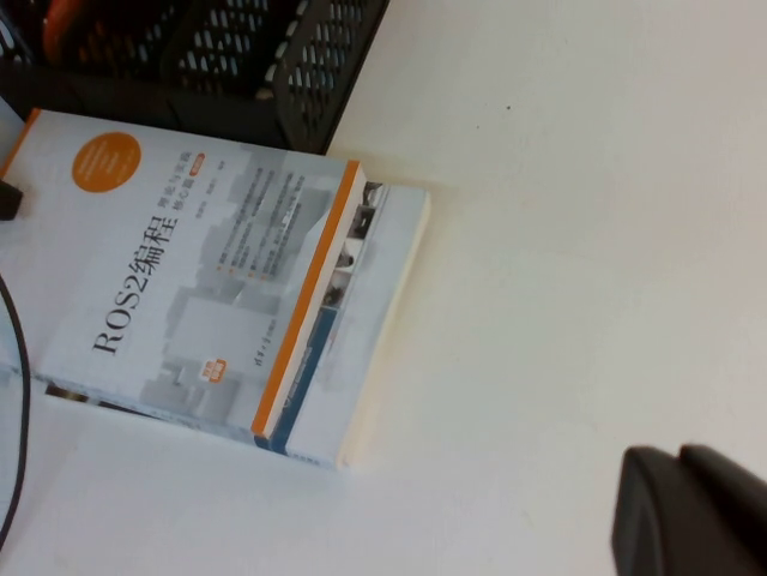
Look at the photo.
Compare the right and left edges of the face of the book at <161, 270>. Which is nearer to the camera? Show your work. Normal (right, down, forward): [-0.14, -0.39, -0.91]
Result: The right edge
